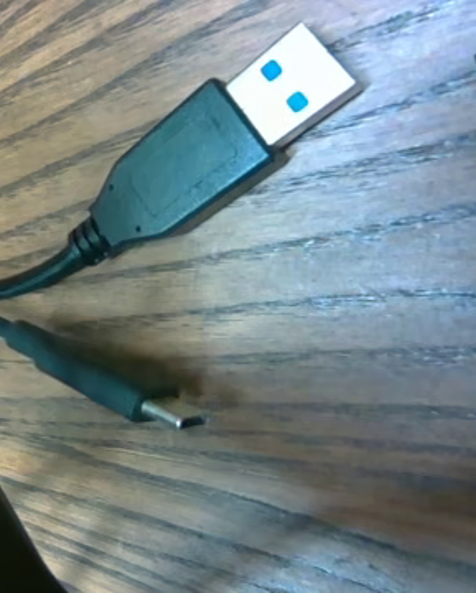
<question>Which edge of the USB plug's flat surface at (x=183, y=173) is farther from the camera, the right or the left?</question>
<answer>Left.</answer>
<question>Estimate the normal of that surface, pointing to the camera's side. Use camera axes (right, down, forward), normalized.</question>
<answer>x=-0.27, y=0.16, z=-0.95</answer>
